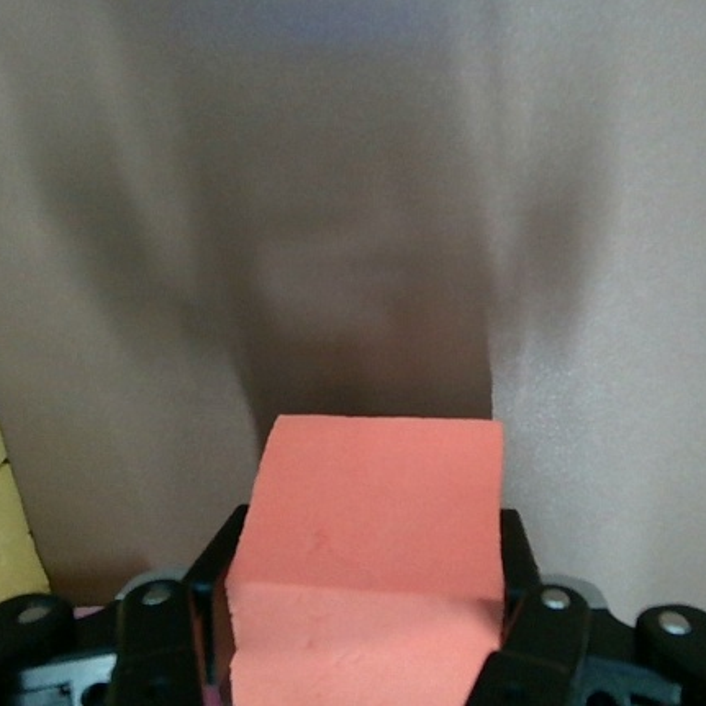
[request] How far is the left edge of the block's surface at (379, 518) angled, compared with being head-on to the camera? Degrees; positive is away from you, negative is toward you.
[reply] 2
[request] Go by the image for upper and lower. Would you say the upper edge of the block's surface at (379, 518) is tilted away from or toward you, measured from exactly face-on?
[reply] away from me
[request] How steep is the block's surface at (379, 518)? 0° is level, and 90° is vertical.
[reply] 86°
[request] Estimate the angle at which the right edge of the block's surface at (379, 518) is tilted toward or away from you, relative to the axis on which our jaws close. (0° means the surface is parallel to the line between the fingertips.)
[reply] 2° away from me
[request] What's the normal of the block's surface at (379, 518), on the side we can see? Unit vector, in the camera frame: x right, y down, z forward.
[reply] (-0.03, -0.87, -0.50)
